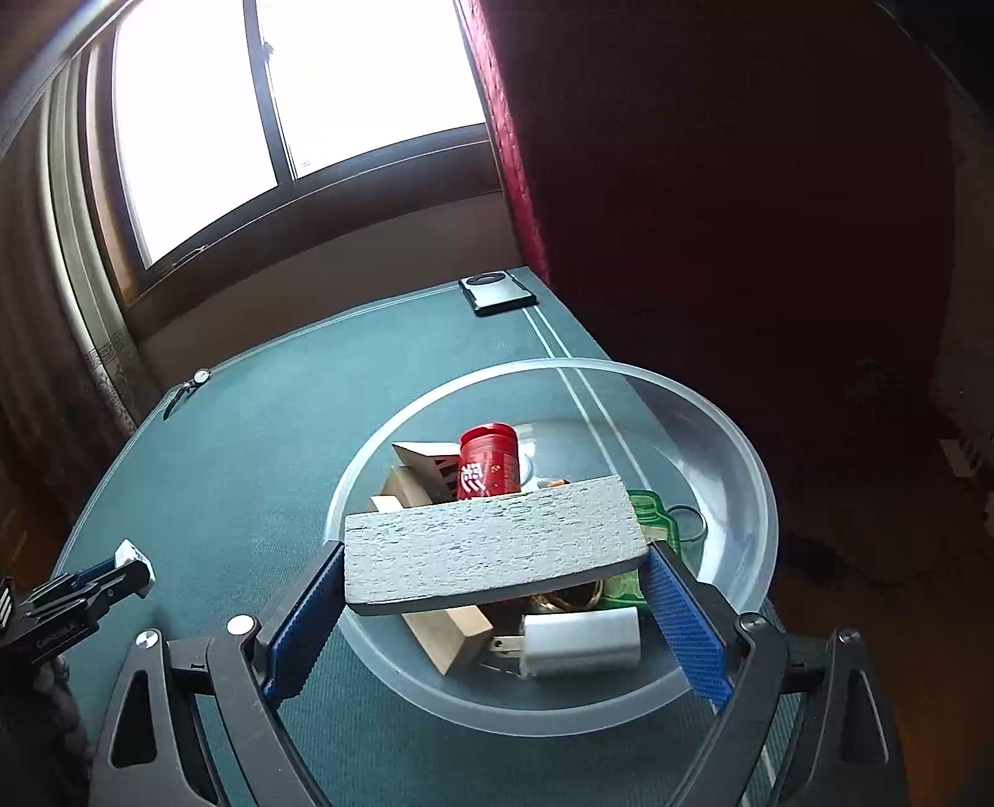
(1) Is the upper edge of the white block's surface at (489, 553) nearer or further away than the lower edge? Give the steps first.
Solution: Normal (right, down, forward): [-0.01, -0.72, -0.69]
Result: Further away
